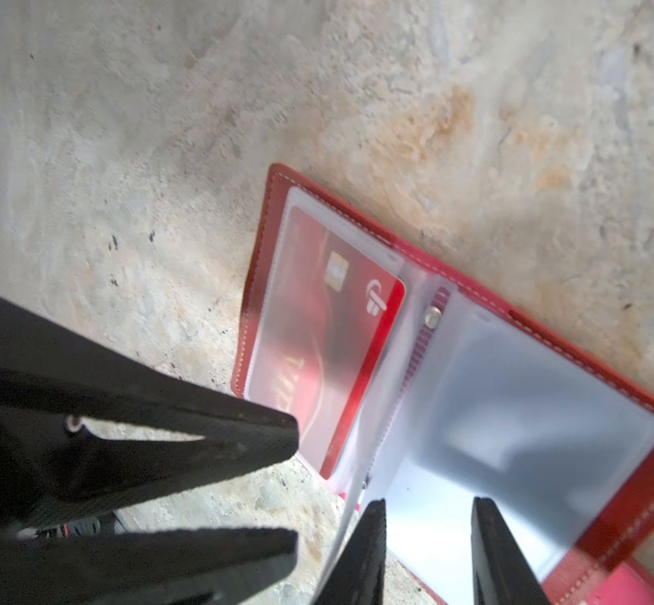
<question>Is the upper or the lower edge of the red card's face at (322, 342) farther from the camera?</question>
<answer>The lower edge</answer>
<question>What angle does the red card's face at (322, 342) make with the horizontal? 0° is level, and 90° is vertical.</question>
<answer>1 degree</answer>
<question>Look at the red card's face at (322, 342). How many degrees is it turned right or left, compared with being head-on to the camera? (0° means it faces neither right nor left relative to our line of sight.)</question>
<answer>Left by 47 degrees</answer>
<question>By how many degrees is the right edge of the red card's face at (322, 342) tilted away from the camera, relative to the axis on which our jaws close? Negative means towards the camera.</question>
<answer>-30</answer>
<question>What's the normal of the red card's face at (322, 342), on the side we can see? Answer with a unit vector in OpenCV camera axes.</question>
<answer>[-0.71, 0.12, -0.69]</answer>
